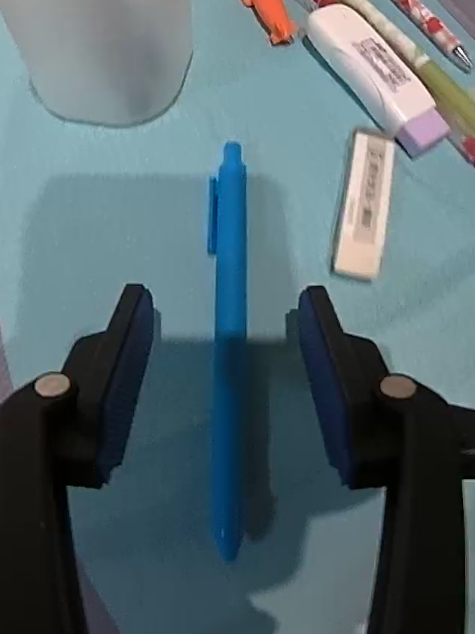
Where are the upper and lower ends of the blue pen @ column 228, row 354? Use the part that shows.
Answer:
column 229, row 141 and column 228, row 562
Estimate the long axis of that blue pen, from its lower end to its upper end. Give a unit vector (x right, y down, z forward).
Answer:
[0.00, -0.97, 0.24]
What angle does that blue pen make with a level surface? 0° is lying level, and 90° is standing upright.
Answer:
1 deg.
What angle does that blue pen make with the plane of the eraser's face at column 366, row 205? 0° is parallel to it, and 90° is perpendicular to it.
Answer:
3 deg.
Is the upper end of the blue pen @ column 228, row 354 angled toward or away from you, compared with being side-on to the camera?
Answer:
Away.
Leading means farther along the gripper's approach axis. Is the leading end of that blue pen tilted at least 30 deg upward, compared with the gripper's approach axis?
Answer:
Yes.
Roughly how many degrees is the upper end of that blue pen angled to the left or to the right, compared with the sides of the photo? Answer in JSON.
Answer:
{"direction": "none", "degrees": 0}
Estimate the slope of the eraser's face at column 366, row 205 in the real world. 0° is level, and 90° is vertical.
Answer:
2 deg.
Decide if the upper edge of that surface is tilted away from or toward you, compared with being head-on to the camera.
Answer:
Away.
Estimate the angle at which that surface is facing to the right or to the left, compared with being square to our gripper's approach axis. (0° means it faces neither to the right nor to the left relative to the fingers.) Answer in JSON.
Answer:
{"direction": "right", "degrees": 1}
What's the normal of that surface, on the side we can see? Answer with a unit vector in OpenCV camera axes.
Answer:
[0.04, -0.19, -0.98]
